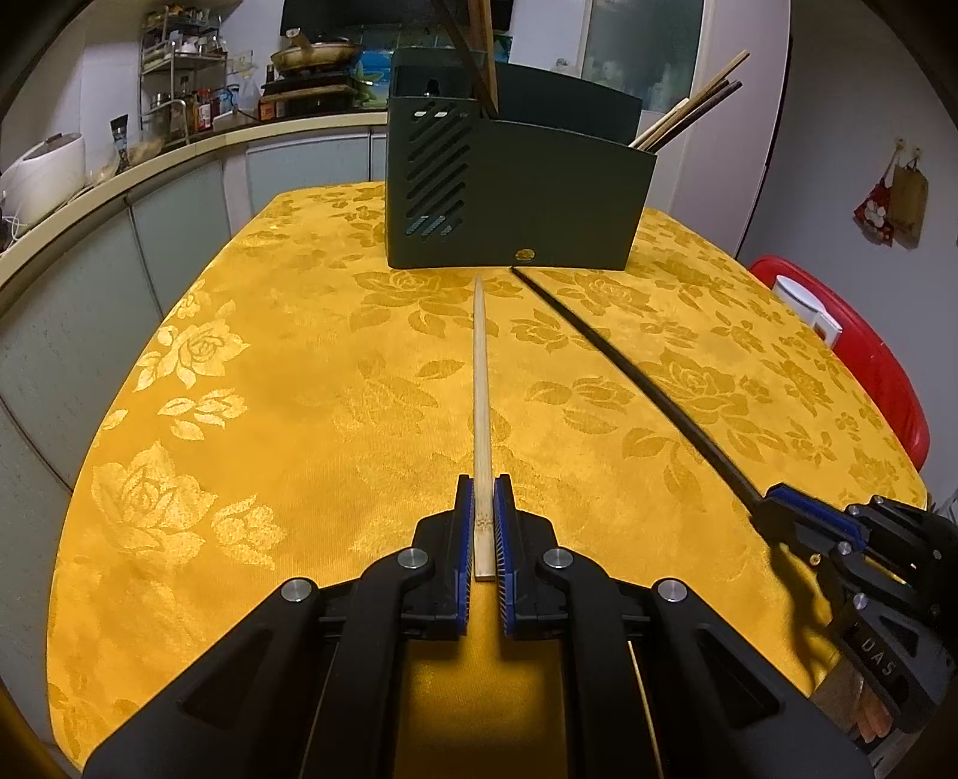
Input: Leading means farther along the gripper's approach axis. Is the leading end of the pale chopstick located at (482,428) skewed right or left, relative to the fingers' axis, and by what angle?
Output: 0 deg
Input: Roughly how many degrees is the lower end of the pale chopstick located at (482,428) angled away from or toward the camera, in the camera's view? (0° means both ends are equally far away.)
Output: 50 deg toward
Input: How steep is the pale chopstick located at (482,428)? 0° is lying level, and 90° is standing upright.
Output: 0 deg
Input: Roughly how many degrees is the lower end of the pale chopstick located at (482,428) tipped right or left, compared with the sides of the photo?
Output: 1 deg right
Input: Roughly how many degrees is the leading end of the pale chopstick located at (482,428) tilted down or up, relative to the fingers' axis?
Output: 29 deg up
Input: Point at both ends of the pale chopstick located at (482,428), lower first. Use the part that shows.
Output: (484,580) and (478,277)
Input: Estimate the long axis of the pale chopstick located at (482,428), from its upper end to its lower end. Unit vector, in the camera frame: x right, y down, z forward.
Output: [0.01, 0.69, -0.73]
